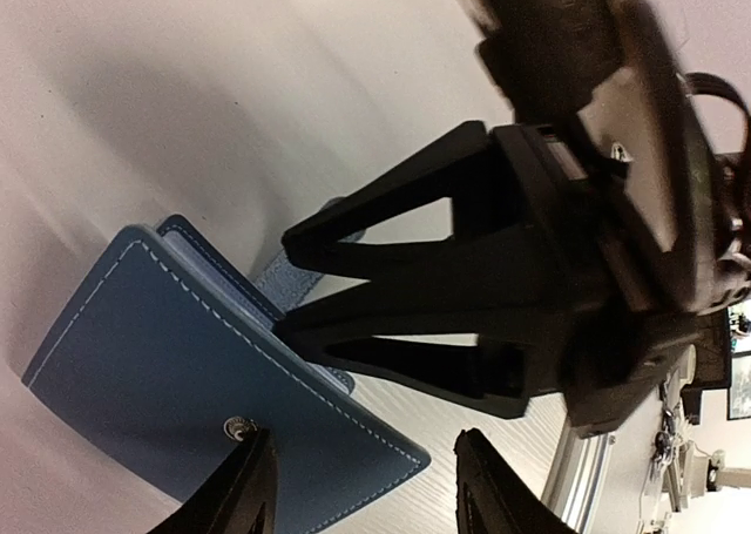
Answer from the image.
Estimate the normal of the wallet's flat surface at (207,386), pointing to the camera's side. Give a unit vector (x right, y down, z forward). x=0.12, y=0.37, z=-0.92
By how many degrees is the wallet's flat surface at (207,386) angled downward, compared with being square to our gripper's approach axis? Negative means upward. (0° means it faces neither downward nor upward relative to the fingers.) -7
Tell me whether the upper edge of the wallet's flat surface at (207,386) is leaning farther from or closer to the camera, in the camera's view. closer to the camera
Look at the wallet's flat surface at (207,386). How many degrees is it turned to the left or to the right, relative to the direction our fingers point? 6 deg to the right
